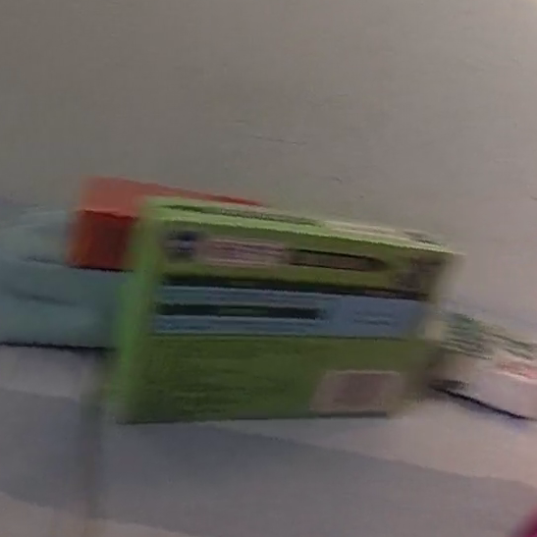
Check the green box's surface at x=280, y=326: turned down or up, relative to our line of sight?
Down
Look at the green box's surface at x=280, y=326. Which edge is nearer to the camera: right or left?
The left edge
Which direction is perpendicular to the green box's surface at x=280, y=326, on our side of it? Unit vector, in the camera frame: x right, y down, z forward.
(0.34, 0.38, -0.86)
